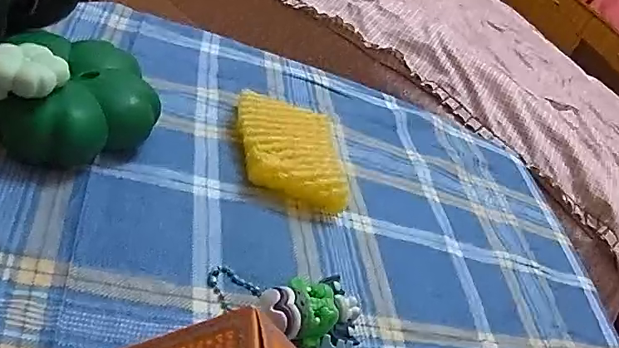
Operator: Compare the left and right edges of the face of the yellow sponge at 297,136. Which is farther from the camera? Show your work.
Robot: Normal (right, down, forward): x=0.38, y=-0.74, z=-0.55
Result: right
